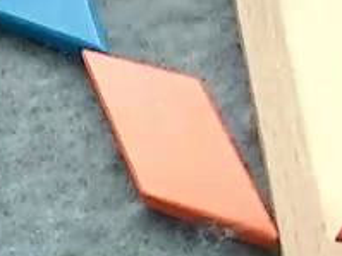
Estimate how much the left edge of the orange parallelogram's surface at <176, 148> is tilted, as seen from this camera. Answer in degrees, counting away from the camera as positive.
5
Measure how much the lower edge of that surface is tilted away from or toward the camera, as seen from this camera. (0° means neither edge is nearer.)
Toward by 28 degrees
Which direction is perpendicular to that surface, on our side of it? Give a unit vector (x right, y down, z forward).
x=-0.09, y=-0.48, z=-0.87
